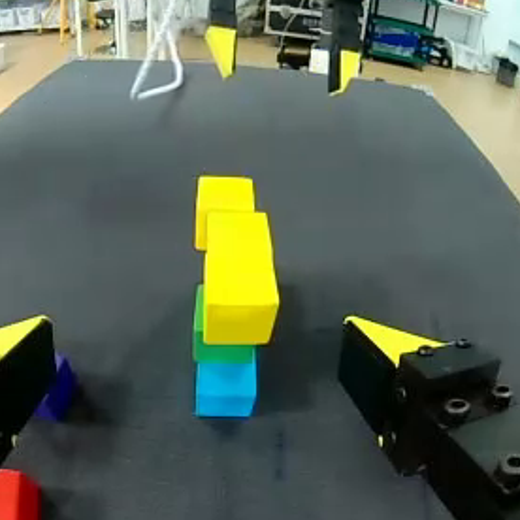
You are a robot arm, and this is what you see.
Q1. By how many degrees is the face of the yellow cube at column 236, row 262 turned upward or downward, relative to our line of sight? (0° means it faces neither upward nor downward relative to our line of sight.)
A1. Up by 45 degrees.

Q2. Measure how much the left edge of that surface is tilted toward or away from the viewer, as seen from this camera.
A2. Toward by 7 degrees.

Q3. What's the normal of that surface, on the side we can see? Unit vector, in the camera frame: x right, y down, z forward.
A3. [0.12, -0.71, -0.69]

